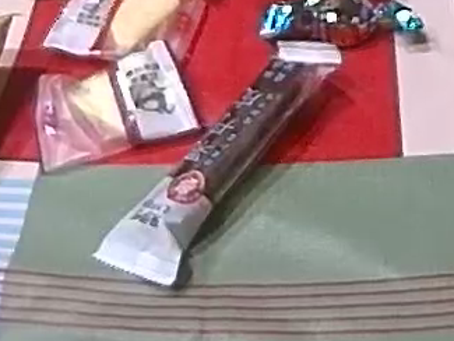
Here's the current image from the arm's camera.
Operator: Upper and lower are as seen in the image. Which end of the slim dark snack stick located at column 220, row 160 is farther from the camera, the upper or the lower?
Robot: The upper end.
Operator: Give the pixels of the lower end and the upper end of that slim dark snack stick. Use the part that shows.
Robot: column 119, row 276 and column 320, row 40
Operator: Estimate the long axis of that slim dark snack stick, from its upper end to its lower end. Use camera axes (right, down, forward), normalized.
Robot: x=-0.61, y=0.74, z=-0.28
